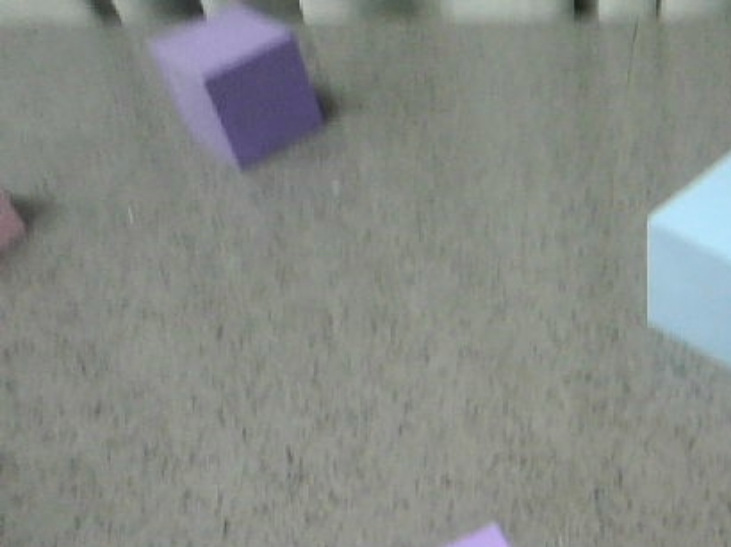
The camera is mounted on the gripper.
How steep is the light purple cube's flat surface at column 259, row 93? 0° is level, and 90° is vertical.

89 degrees

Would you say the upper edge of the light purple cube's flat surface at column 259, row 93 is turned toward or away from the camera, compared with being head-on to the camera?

toward

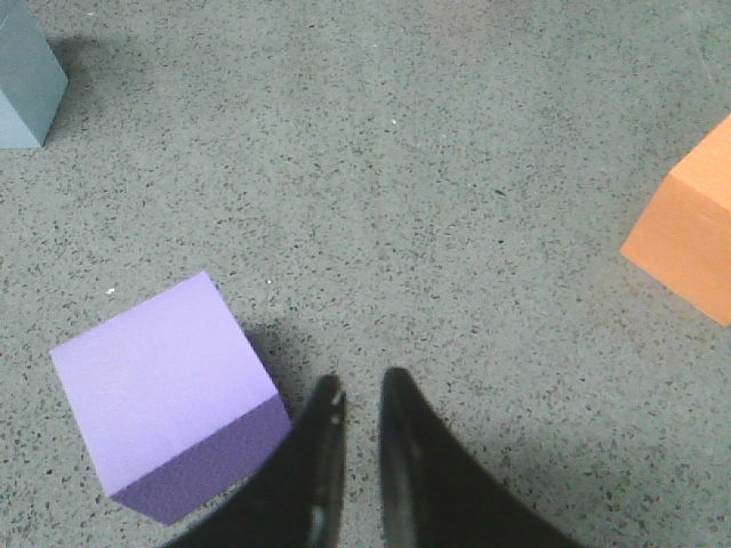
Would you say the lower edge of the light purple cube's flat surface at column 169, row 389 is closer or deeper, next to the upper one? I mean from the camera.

closer

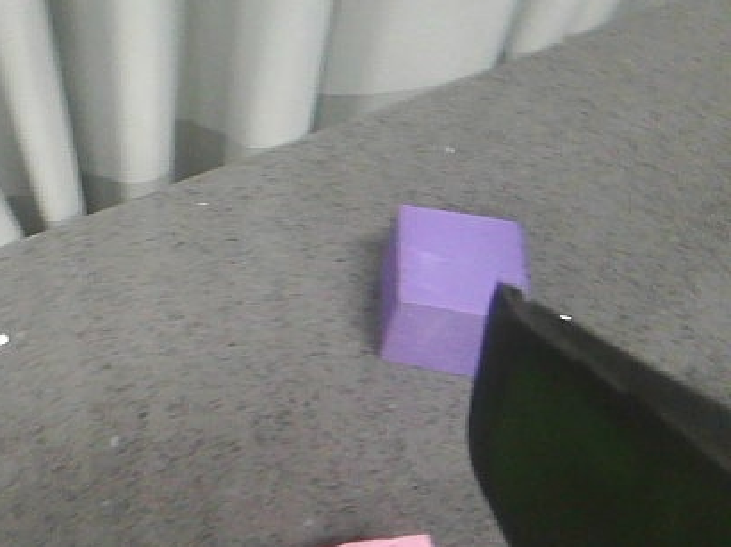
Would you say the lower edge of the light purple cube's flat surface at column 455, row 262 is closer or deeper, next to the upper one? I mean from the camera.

closer

